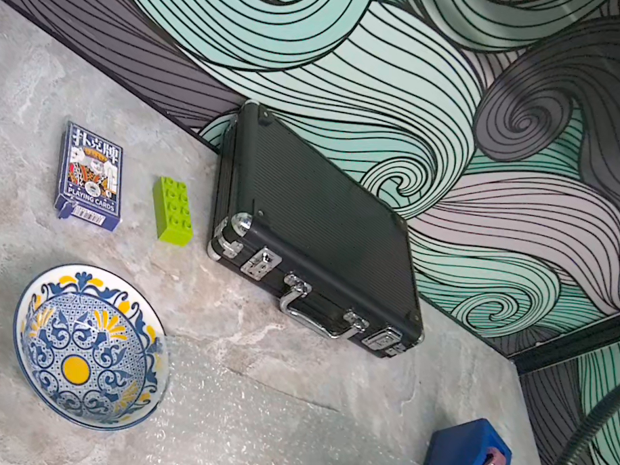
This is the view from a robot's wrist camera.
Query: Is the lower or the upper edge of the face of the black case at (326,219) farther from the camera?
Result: The upper edge.
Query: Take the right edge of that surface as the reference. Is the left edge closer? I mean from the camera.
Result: Yes.
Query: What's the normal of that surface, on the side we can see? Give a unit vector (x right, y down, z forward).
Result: (0.69, -0.52, -0.51)
